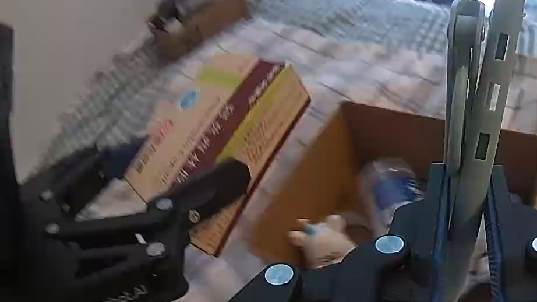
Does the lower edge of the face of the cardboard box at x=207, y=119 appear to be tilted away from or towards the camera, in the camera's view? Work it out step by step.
Normal (right, down, forward): (-0.49, -0.54, -0.69)
Result: towards the camera
